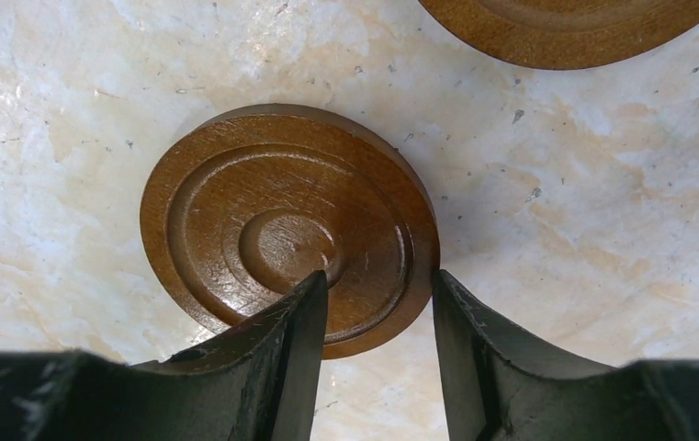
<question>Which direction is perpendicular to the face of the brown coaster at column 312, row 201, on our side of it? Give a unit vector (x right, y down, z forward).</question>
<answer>x=-0.15, y=0.50, z=-0.85</answer>
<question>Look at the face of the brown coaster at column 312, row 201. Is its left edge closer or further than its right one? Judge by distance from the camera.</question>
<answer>Further.</answer>
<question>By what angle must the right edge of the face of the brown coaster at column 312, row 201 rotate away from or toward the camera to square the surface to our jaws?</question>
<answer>Turn it away from the camera by 4°.</answer>
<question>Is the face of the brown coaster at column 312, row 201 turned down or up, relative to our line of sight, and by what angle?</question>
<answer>Down by 28°.</answer>
